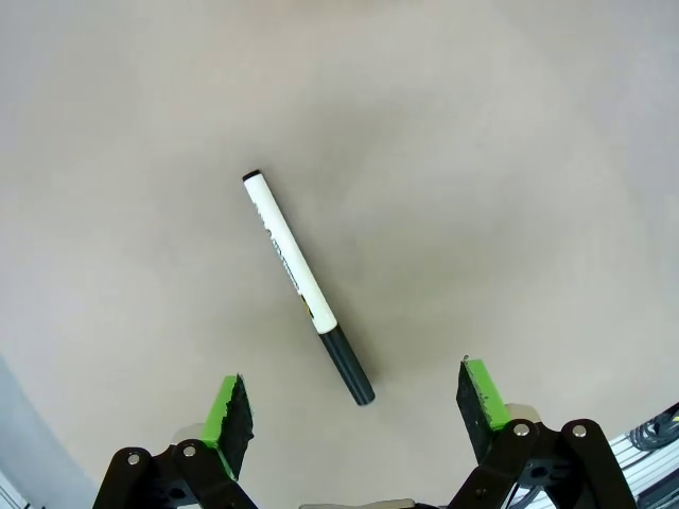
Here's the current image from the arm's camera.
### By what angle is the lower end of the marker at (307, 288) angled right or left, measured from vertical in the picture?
right by 27 deg

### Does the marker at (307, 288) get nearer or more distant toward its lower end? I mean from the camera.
more distant

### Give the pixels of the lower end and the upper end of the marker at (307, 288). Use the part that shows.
(368, 403) and (249, 172)

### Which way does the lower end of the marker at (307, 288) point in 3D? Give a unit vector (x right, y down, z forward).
[0.43, 0.89, 0.17]

